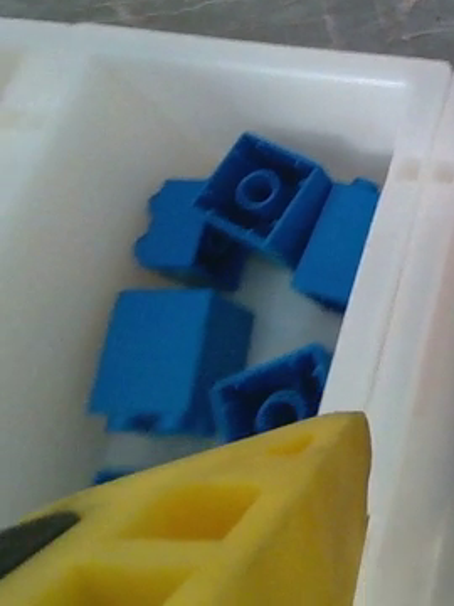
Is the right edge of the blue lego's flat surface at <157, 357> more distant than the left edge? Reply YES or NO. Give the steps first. Normal (right, down, forward): x=-0.44, y=-0.26, z=-0.86
Result: NO
